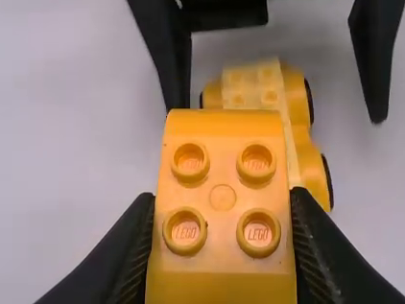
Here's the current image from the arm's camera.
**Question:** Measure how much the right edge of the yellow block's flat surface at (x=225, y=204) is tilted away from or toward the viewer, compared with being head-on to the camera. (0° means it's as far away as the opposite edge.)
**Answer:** 2° toward

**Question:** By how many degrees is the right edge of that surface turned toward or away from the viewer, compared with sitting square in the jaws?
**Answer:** 2° toward

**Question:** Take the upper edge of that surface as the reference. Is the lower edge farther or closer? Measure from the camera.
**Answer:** Closer

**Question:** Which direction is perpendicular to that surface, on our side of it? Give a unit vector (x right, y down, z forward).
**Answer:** [-0.08, -0.39, -0.92]

